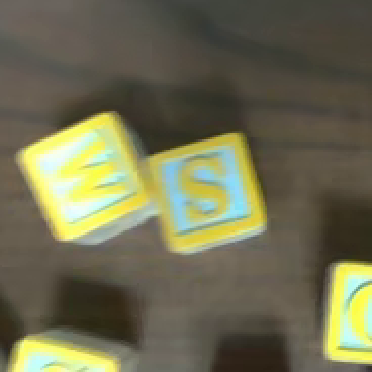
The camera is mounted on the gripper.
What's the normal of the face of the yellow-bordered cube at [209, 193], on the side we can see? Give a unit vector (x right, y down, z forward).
x=-0.15, y=-0.13, z=-0.98
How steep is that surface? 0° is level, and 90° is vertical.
1°.
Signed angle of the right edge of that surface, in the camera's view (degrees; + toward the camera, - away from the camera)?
7
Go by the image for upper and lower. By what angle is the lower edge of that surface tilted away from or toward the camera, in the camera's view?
7° toward.
